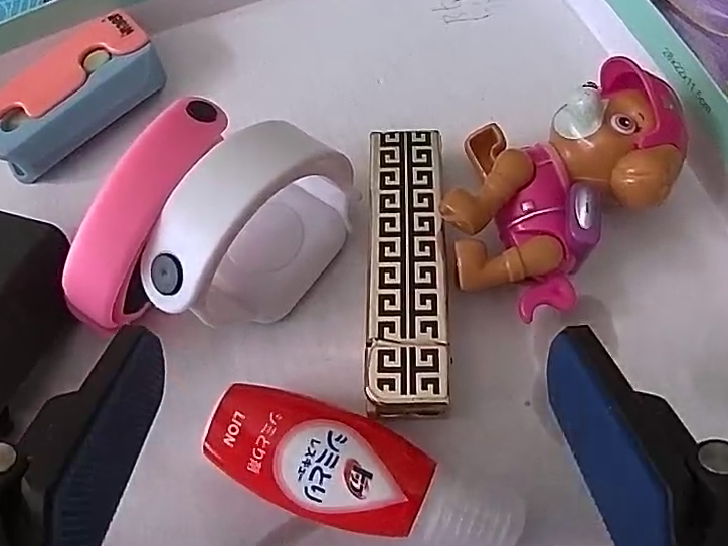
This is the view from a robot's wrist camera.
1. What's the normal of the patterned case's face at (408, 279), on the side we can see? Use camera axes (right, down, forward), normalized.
[-0.06, -0.40, -0.91]
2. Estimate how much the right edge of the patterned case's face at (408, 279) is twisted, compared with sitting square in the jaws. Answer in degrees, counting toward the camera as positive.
4
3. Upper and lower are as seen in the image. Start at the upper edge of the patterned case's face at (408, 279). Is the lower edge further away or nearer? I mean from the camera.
Nearer
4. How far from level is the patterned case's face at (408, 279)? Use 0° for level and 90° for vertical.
1 degree
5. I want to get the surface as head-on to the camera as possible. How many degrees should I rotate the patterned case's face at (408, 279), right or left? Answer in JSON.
{"turn": "none", "degrees": 0}
